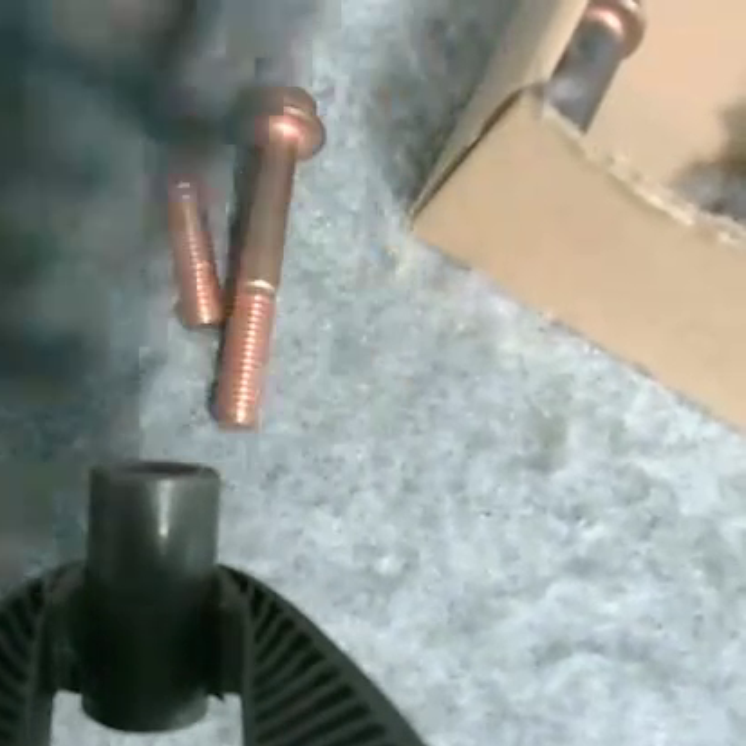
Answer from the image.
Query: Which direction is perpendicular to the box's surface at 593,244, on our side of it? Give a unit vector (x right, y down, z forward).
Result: (-0.43, 0.80, -0.41)
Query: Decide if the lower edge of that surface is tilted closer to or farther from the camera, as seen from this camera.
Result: Farther.
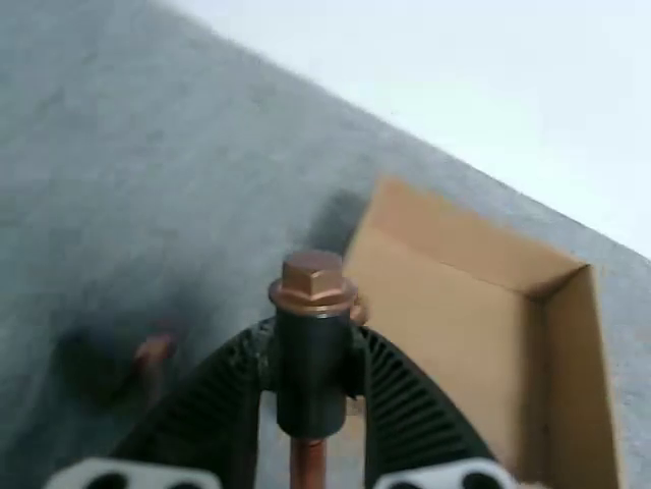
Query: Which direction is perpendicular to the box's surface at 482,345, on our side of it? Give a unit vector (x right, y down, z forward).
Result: (0.24, -0.63, -0.74)
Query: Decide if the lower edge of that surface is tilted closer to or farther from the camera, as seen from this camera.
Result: Closer.
